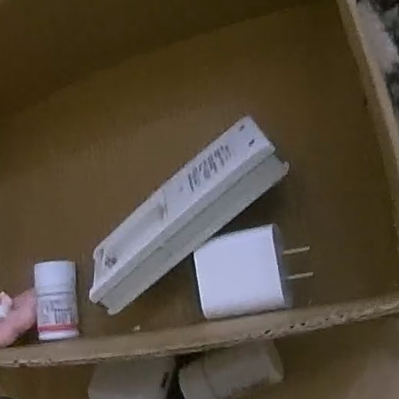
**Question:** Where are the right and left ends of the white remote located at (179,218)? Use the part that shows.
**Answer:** (271,140) and (88,299)

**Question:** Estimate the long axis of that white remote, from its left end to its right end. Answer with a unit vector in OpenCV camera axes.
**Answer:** x=0.73, y=-0.63, z=-0.24

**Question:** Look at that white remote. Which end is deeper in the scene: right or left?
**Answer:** Left.

